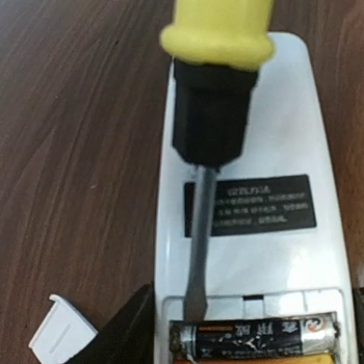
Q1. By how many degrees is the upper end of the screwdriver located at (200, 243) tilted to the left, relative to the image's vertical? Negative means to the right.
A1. -5

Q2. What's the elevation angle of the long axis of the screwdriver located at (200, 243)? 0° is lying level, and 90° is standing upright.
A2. 50°

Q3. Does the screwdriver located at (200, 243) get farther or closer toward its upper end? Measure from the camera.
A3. Closer

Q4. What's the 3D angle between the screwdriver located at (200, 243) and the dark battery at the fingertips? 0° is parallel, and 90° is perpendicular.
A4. 79°

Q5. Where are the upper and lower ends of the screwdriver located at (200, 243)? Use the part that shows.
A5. (207, 166) and (194, 321)

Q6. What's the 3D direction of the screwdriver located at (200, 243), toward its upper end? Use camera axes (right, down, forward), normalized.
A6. (0.06, -0.84, -0.54)

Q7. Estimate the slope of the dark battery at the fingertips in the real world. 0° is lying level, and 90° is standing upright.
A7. 14°

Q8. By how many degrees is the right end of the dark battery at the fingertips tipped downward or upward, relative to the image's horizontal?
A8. 1° up

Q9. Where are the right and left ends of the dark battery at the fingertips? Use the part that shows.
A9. (338, 333) and (170, 337)

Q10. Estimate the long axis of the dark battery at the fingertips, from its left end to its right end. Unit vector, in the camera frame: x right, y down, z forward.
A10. (0.98, -0.02, -0.22)

